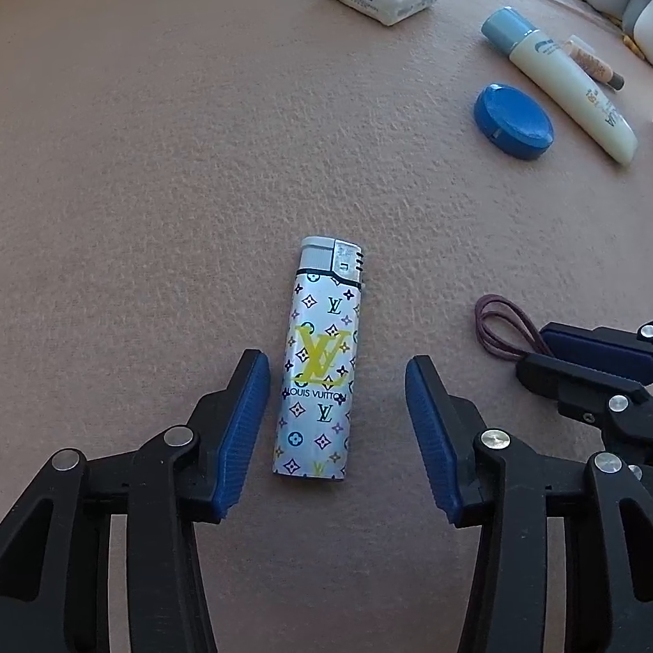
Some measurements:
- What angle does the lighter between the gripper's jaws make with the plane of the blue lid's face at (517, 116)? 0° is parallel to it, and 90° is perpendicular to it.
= 2 deg.
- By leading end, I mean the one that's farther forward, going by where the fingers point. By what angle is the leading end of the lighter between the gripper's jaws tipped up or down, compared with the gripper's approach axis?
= 48 deg up.
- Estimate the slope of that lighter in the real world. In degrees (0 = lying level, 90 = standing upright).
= 1 deg.
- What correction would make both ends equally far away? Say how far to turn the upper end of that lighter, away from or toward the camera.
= Turn it 13 deg toward the camera.
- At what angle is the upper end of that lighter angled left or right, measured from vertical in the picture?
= 5 deg right.
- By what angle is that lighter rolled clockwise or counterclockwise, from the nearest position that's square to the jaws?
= 6 deg clockwise.
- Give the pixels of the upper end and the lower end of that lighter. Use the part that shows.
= (331, 237) and (309, 478)
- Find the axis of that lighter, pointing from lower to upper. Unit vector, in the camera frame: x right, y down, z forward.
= (0.08, -0.96, 0.28)
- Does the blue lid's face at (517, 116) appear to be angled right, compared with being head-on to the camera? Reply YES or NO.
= YES
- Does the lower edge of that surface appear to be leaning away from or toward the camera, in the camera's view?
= Toward the camera.
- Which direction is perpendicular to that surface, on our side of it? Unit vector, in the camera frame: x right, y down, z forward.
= (0.17, -0.23, -0.96)
